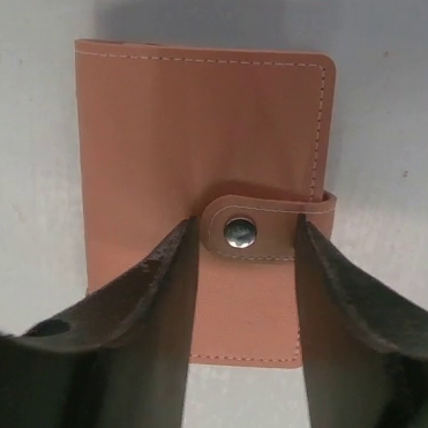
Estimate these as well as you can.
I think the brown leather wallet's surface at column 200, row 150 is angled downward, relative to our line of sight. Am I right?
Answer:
yes
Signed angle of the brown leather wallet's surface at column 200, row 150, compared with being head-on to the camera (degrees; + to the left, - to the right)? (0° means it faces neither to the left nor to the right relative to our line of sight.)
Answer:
9
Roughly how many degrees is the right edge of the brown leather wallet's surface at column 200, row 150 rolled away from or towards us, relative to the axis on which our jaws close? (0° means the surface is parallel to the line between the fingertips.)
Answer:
3 deg towards us
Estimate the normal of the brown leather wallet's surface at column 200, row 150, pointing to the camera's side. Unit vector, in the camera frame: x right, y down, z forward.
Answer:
[-0.12, 0.39, -0.91]
